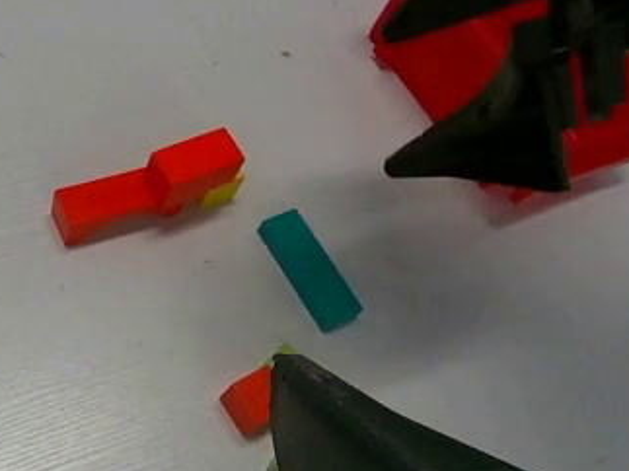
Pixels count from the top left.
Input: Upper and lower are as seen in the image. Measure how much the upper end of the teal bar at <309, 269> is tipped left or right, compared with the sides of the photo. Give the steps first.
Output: Ends: upper <275, 214>; lower <345, 324>
Result: 33° left
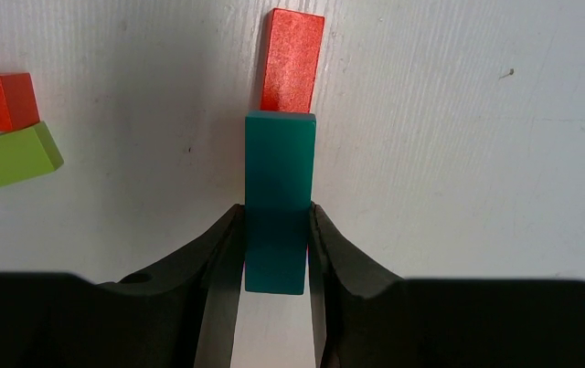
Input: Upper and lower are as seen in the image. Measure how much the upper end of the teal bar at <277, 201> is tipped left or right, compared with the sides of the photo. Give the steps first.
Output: Ends: upper <277, 111>; lower <277, 293>
Result: 0°
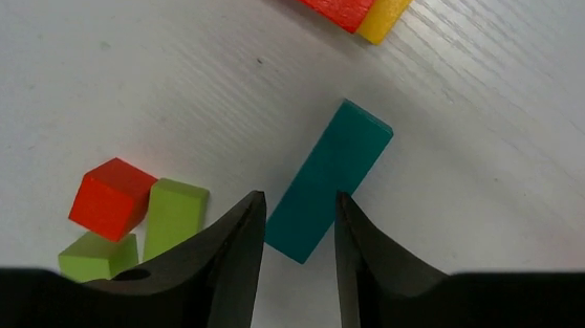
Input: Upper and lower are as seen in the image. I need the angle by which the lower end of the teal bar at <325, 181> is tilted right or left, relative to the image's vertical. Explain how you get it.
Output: Ends: lower <278, 250>; upper <371, 114>
Result: 34° left
